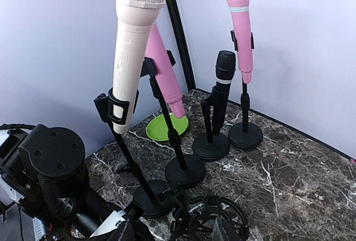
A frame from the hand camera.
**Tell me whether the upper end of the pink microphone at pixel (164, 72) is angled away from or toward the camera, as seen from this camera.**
toward

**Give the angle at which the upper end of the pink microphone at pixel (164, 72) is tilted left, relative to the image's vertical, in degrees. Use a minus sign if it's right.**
20

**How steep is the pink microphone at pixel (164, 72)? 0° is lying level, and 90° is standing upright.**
80°

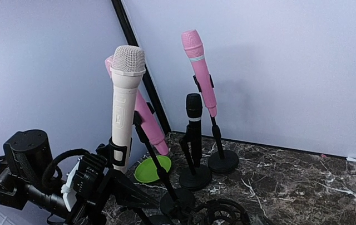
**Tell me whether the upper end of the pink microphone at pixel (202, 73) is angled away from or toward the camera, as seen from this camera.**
toward

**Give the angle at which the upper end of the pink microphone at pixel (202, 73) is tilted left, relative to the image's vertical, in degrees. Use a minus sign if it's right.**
17

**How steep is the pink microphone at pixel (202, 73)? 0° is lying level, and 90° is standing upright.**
82°

